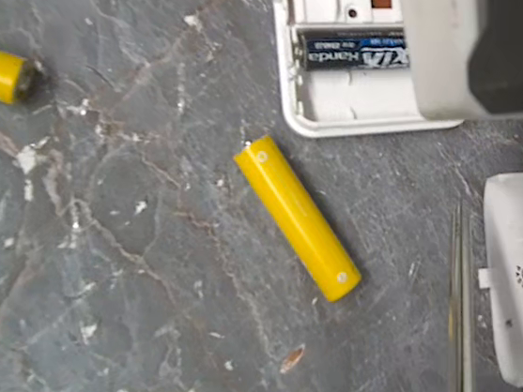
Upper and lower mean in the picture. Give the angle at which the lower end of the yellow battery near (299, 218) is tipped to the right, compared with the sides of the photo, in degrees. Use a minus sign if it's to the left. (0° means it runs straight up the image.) 32
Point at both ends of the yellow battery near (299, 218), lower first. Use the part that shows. (346, 294) and (252, 142)
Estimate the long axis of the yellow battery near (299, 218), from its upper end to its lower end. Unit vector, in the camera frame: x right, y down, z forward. [0.54, 0.84, -0.03]
